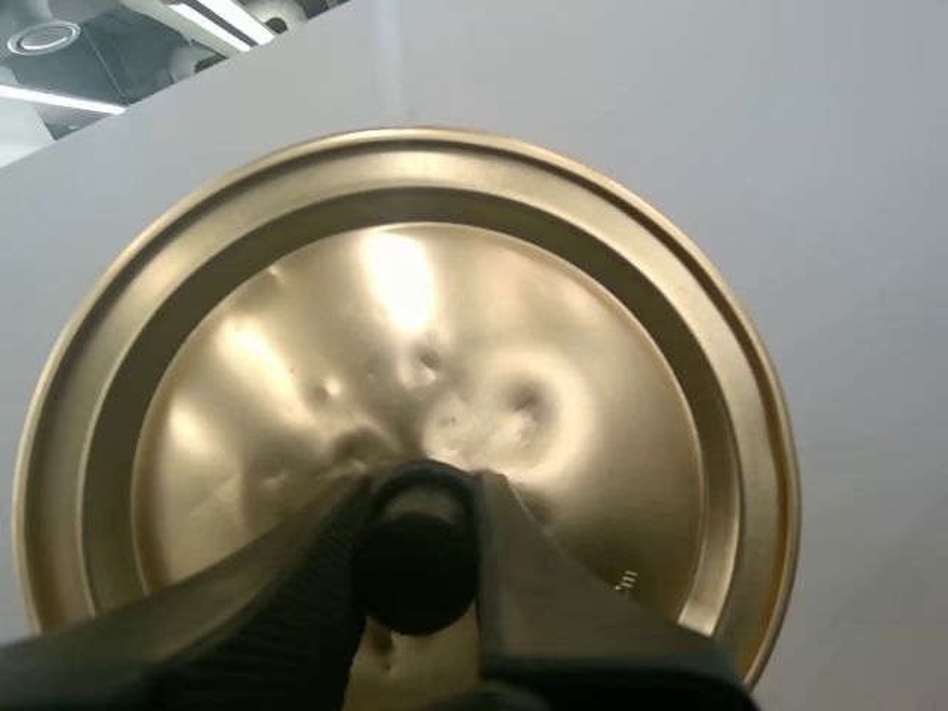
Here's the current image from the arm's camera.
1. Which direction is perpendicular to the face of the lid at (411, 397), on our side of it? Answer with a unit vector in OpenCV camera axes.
[0.01, -0.03, -1.00]
